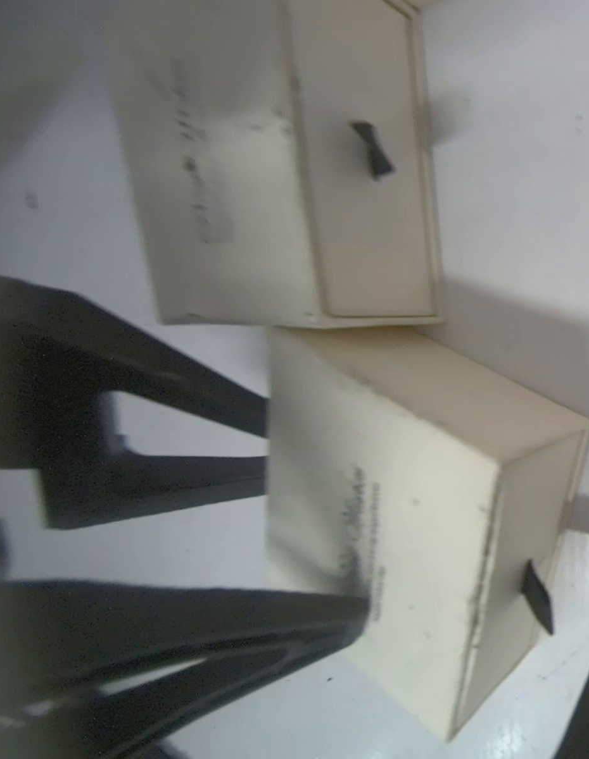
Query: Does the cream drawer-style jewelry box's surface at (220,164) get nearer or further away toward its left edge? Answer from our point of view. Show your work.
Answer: Normal (right, down, forward): x=-0.84, y=0.17, z=-0.51
Result: further away
